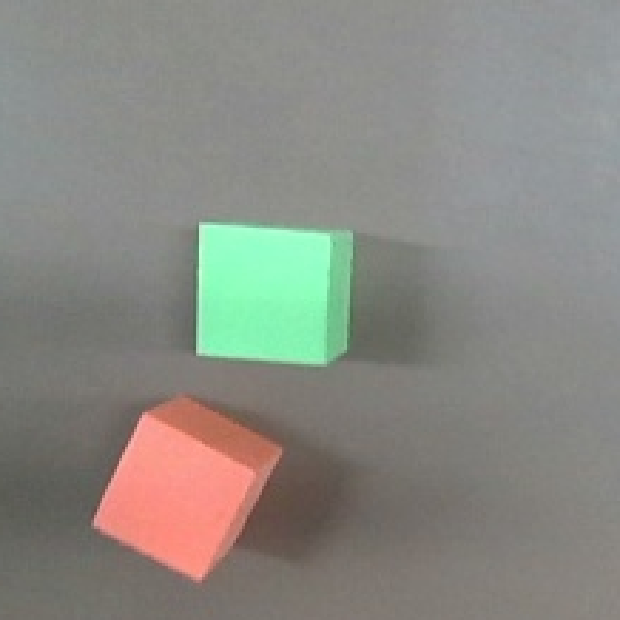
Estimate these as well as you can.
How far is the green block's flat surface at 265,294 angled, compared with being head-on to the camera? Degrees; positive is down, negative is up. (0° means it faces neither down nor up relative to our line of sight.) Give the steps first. Normal (right, down, forward): x=-0.22, y=0.10, z=-0.97
Result: 5
